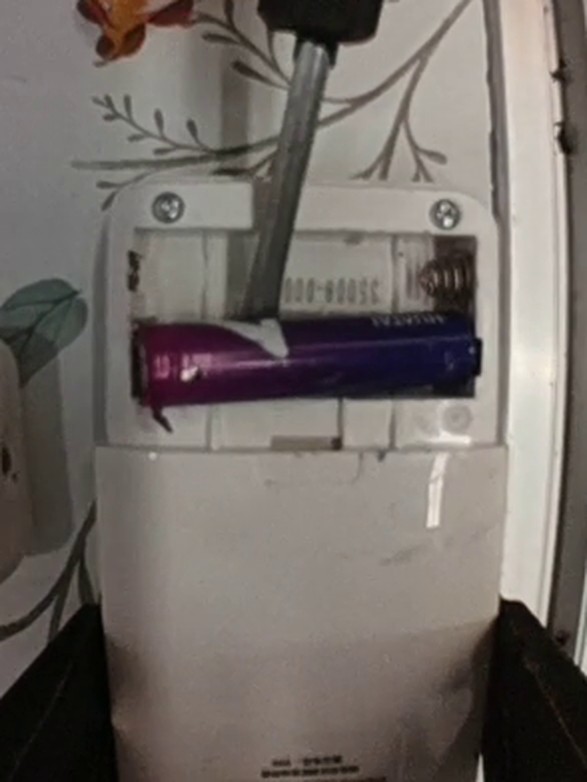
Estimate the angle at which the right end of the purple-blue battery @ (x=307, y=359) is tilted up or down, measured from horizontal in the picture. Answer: 3 deg up
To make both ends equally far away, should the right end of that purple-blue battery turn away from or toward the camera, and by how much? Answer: Turn it 8 deg toward the camera
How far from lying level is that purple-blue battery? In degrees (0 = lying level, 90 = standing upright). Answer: 2 deg
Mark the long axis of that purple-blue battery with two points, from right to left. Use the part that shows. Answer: (x=480, y=350) and (x=133, y=365)
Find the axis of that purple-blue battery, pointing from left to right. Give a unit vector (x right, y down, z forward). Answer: x=0.99, y=-0.05, z=0.11
